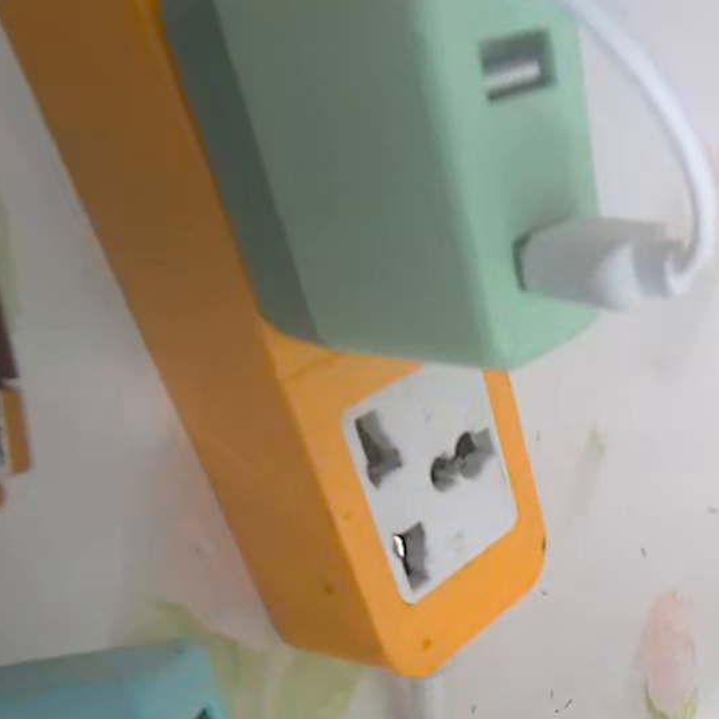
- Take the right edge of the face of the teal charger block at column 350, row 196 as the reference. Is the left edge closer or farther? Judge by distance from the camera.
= farther
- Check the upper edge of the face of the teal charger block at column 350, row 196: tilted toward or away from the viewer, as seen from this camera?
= toward the viewer
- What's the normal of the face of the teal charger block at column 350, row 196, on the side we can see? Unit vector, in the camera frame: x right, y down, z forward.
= [-0.71, 0.32, -0.63]
